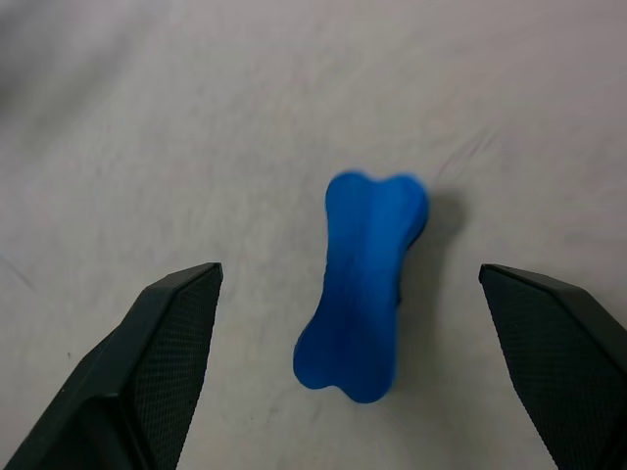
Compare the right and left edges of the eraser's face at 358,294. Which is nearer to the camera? right
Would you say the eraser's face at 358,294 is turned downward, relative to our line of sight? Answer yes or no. no
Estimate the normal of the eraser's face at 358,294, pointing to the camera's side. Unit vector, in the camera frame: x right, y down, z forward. (-0.42, -0.29, -0.86)
